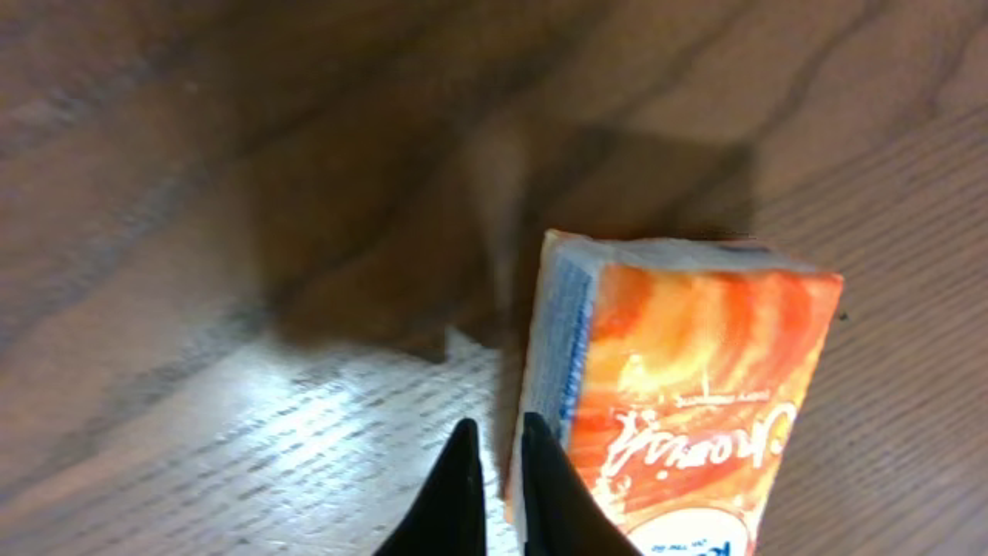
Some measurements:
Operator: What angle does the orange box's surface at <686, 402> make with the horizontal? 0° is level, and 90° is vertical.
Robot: 1 deg
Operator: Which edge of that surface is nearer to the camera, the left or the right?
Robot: the left edge
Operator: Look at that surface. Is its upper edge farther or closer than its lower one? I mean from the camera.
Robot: closer
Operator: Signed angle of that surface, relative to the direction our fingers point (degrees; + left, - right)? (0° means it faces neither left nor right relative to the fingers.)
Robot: -13
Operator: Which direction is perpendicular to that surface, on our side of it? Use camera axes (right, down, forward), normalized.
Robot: [0.23, 0.31, -0.92]
